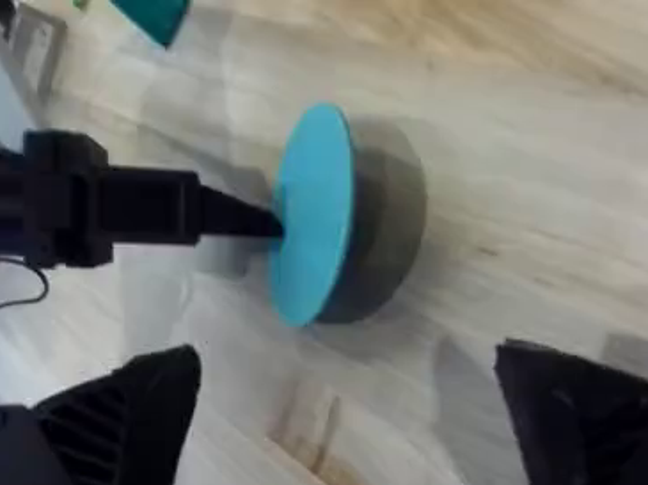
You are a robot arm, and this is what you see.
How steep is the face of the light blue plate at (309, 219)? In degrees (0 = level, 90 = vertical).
25 deg
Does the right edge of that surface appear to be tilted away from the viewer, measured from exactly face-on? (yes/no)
No
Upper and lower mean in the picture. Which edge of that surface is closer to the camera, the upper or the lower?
Lower
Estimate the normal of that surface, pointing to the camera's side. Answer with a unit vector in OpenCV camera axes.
[-0.91, -0.14, -0.40]
